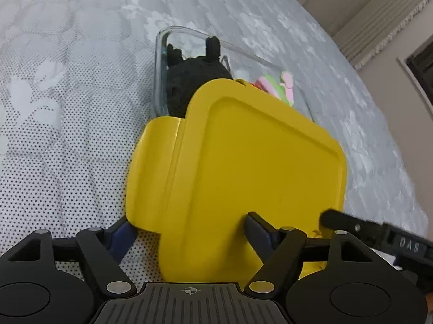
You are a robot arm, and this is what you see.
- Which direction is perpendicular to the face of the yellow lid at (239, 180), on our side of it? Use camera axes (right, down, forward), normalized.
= (0.53, -0.03, -0.85)
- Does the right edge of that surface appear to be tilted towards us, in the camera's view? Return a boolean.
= False
